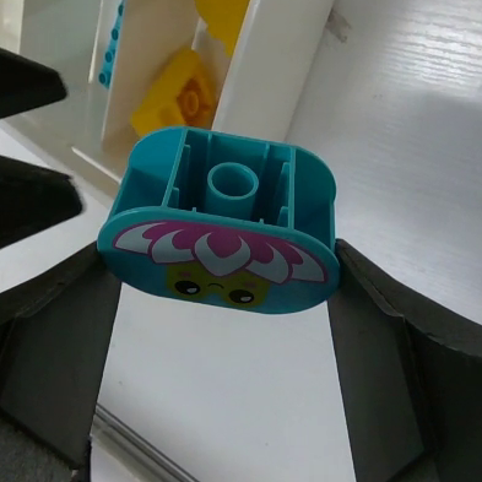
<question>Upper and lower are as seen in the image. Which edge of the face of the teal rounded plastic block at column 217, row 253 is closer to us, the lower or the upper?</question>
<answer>Upper</answer>
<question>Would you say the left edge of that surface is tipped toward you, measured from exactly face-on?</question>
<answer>Nope</answer>
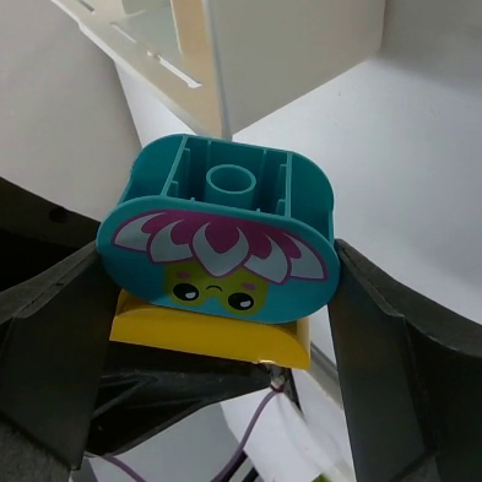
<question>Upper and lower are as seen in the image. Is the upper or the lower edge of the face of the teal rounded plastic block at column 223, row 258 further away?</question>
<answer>Lower</answer>
